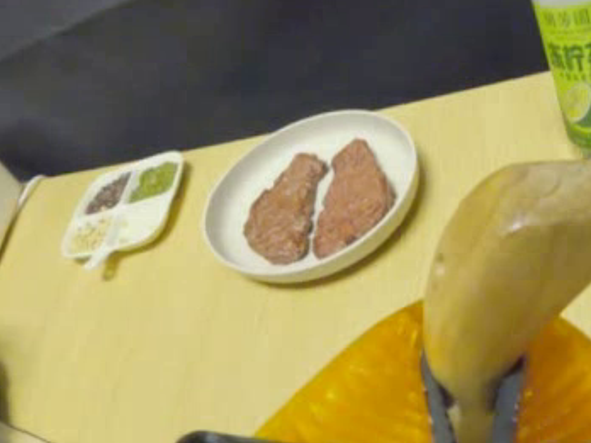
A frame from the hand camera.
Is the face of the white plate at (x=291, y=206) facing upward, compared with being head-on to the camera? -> yes
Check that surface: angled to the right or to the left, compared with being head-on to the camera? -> left
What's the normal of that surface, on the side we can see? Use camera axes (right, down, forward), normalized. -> [-0.49, -0.61, -0.62]
